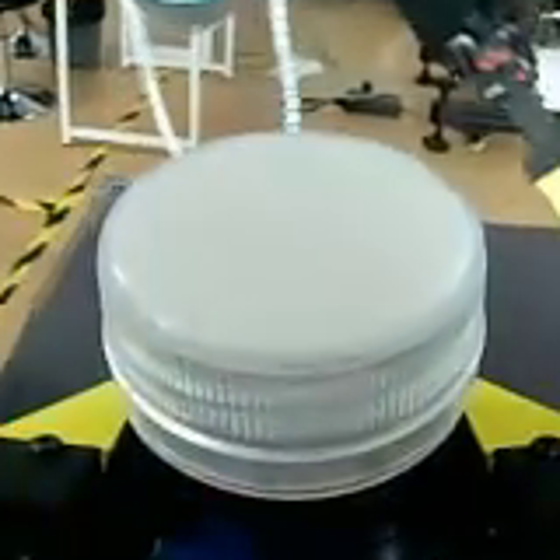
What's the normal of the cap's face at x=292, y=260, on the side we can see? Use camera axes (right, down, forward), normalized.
[-0.02, -0.63, -0.77]
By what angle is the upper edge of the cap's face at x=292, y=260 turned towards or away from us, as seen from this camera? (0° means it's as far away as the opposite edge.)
Away by 41°.
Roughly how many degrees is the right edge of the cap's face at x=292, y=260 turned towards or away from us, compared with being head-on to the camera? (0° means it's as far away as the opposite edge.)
Towards by 1°.
